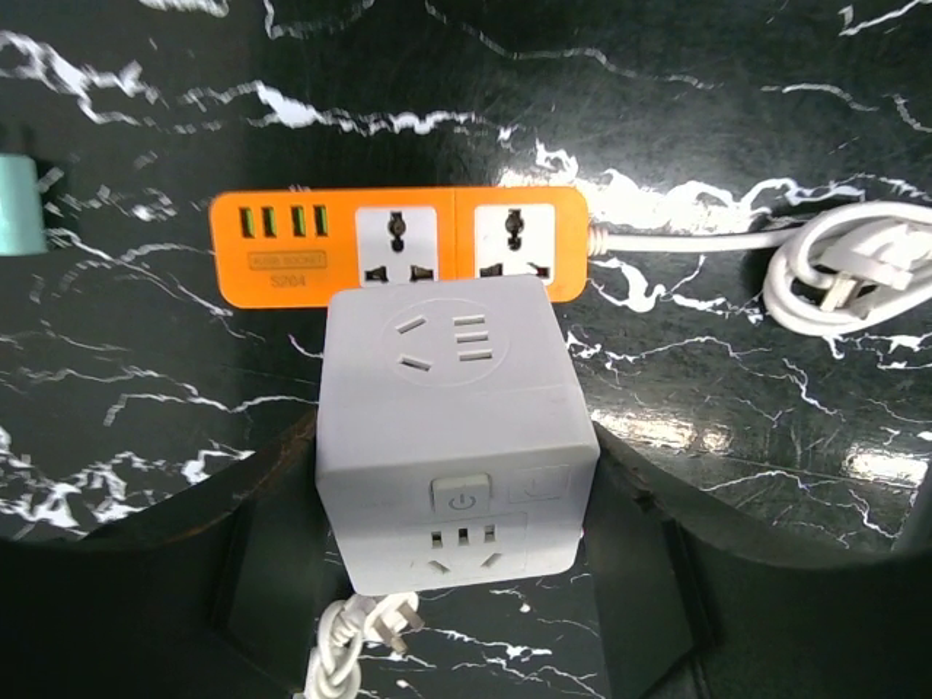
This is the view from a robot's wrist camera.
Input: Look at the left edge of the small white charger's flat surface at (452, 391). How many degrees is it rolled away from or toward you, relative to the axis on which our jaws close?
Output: Away by 1°
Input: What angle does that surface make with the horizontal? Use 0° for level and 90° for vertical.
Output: 61°
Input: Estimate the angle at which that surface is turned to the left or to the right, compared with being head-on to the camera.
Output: Left by 3°
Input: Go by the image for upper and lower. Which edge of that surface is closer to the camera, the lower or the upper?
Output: Lower
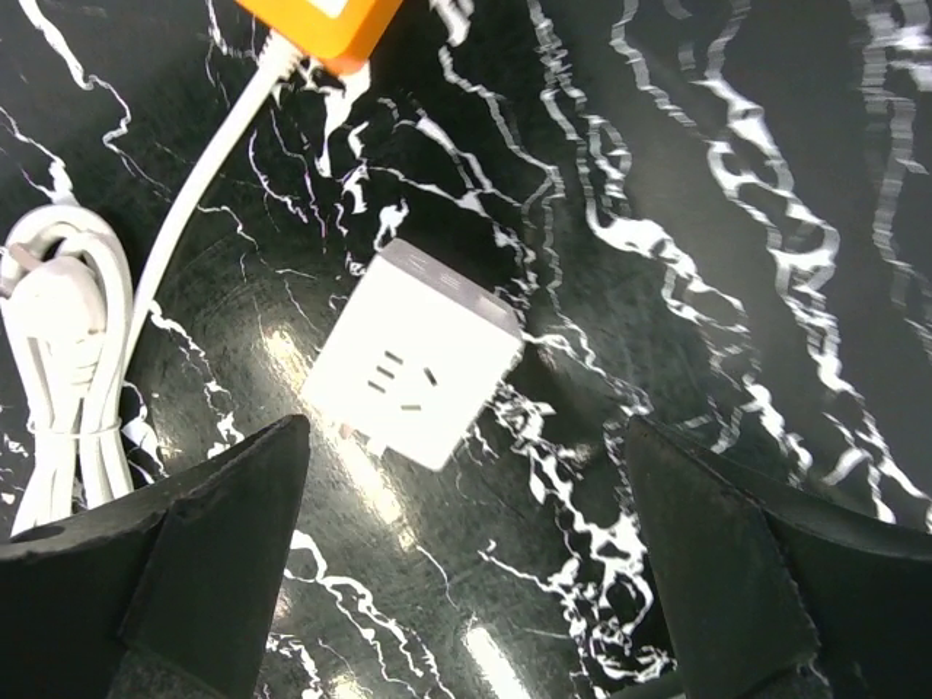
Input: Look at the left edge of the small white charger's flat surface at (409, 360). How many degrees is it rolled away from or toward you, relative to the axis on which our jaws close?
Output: 0°
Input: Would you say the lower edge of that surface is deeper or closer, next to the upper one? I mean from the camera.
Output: Deeper
